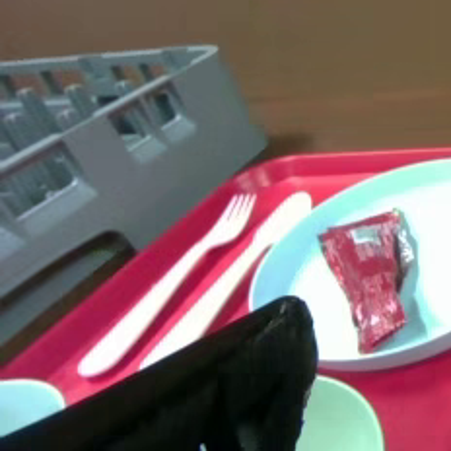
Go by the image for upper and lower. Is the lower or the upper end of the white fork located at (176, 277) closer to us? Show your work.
Ends: lower (82, 375); upper (254, 195)
Axis, upper to lower (right, down, forward): x=-0.49, y=0.60, z=-0.64
Result: Lower

